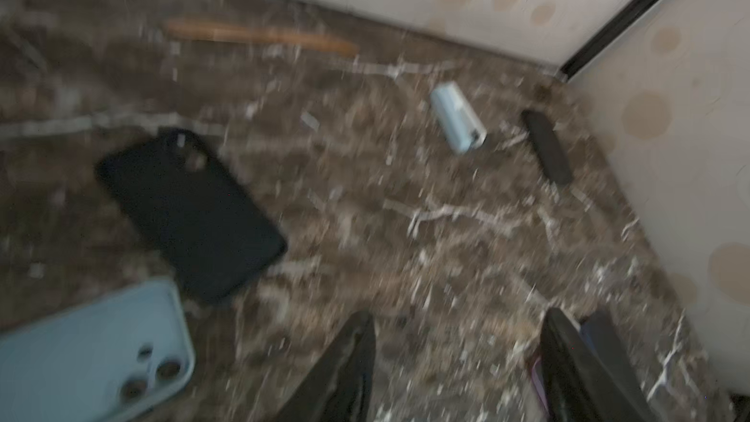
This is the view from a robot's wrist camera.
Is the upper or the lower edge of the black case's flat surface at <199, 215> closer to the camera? lower
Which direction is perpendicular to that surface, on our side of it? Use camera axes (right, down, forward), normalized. x=0.34, y=-0.36, z=-0.87
